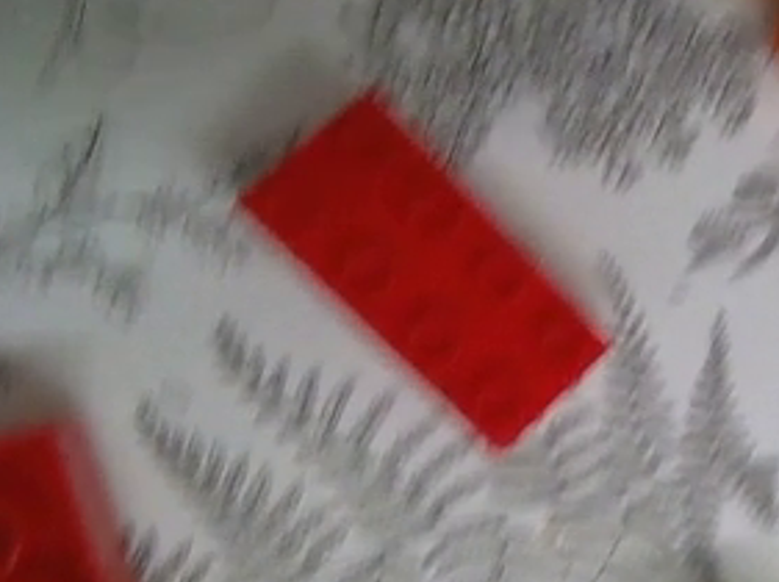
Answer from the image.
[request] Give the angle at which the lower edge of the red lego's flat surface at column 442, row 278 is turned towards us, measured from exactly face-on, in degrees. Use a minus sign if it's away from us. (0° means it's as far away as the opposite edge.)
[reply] -2
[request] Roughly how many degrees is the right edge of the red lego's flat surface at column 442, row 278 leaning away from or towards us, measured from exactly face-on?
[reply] Away by 3°.
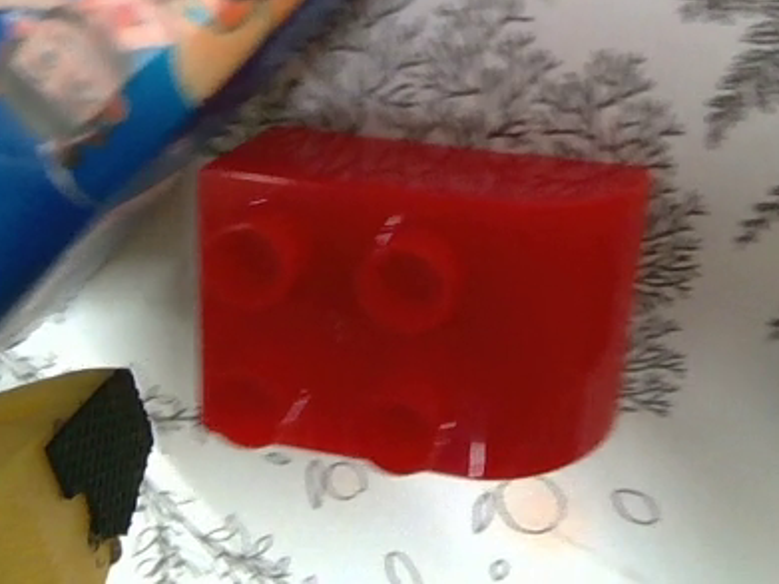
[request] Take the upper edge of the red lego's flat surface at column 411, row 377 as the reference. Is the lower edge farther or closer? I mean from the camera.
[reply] Farther.
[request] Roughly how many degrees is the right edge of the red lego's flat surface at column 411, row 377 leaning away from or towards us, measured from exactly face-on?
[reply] Towards by 6°.
